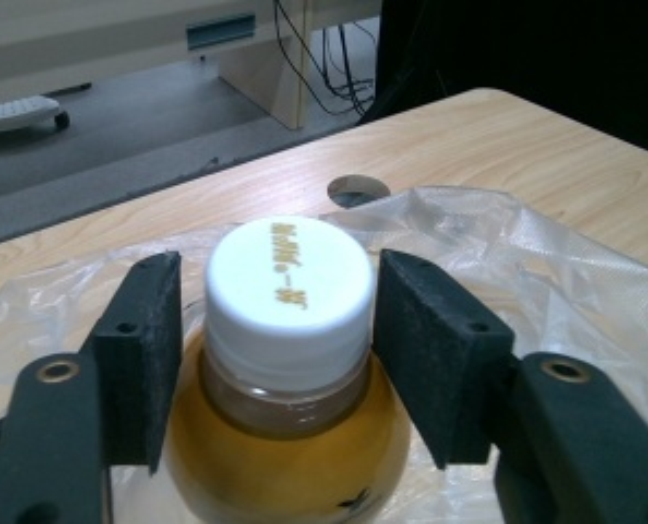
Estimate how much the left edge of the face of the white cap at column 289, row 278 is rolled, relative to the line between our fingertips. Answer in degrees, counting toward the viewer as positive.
1
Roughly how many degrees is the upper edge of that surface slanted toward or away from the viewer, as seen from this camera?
Away from the viewer by 39°
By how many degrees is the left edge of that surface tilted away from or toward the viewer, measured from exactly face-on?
Toward the viewer by 8°
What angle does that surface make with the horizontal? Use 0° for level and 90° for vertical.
7°
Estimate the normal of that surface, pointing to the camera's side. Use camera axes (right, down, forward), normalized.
[0.17, -0.65, -0.74]
